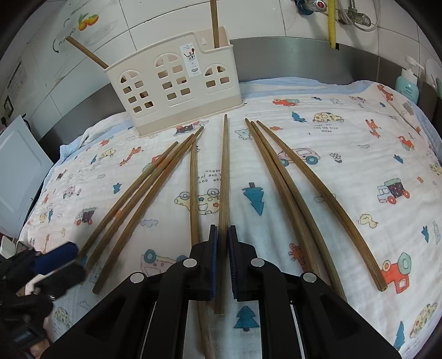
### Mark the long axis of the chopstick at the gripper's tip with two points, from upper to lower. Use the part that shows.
(226, 114) and (219, 314)

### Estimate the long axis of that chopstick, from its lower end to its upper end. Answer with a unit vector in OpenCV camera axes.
[0.04, -0.77, 0.63]

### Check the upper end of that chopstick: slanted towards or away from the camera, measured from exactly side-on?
away

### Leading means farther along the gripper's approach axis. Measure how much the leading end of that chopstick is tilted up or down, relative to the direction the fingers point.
up by 39°

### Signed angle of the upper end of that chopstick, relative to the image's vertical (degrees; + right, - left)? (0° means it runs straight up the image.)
2

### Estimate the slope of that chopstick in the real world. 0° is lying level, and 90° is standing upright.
1°

